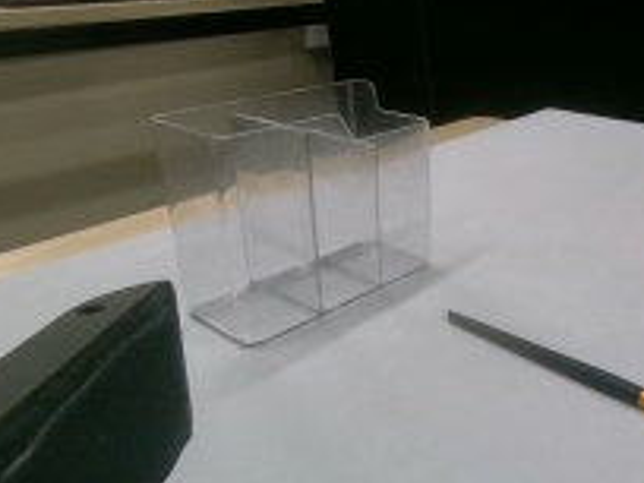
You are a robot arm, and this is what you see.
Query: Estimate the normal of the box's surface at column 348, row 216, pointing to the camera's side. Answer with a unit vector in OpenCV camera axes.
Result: x=0.63, y=0.26, z=-0.73
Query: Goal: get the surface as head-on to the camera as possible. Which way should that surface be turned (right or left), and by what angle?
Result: Turn it 43 degrees left
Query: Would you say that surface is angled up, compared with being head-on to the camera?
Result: No
